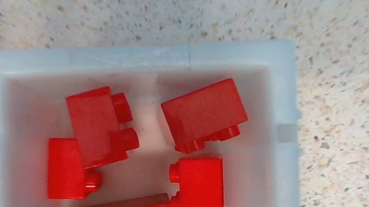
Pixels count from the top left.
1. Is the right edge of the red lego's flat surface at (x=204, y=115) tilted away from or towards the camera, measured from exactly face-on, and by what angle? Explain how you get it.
Normal (right, down, forward): [0.07, -0.06, -1.00]
Result: Away from the camera by 7°.
